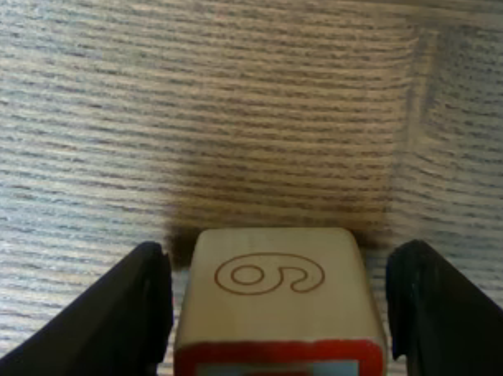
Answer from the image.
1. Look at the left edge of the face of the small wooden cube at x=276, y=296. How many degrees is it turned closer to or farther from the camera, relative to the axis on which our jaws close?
0°
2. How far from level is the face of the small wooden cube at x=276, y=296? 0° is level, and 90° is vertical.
87°
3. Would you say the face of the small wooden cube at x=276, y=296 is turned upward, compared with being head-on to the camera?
Yes
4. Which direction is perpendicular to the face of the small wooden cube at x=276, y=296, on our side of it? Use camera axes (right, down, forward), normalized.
x=-0.01, y=-0.88, z=-0.47
